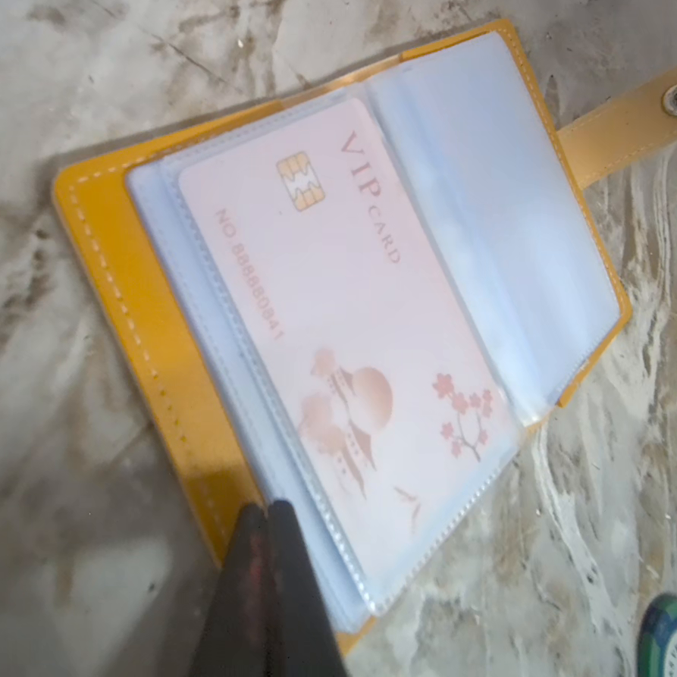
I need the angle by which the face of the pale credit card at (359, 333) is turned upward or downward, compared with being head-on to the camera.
up by 6°
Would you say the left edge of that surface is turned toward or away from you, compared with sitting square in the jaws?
toward
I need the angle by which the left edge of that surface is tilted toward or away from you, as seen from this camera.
toward by 38°
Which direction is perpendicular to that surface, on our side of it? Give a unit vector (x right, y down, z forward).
x=0.58, y=-0.07, z=-0.81
